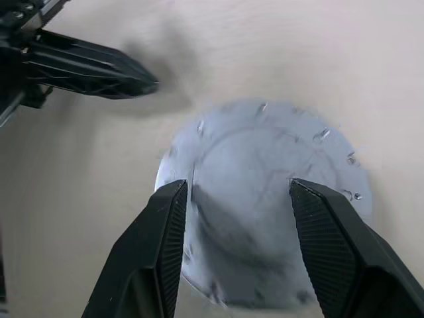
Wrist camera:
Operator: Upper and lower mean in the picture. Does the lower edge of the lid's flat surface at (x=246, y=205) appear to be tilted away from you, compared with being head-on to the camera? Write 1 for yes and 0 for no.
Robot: 0
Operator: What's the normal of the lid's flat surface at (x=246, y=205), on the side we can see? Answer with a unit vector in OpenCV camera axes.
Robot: [-0.11, -0.42, -0.90]
